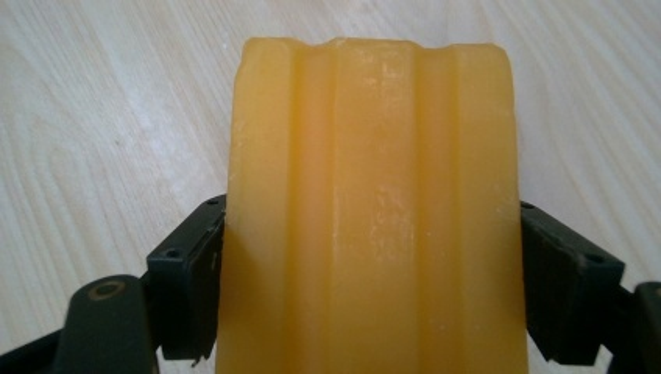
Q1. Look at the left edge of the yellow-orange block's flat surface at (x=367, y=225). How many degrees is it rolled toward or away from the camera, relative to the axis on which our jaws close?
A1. 0 degrees.

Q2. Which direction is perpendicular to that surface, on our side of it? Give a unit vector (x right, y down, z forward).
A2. (0.01, -0.14, -0.99)

